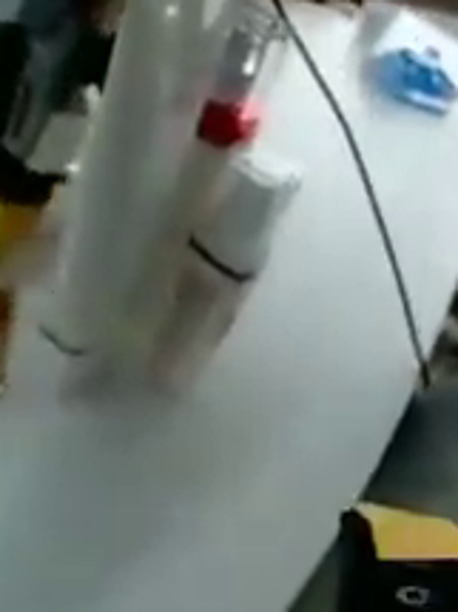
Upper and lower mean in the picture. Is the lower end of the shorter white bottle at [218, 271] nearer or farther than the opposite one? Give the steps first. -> Ends: lower [160, 385]; upper [270, 154]
Axis, upper to lower (right, down, forward): [-0.39, 0.71, 0.58]
Result: Farther.
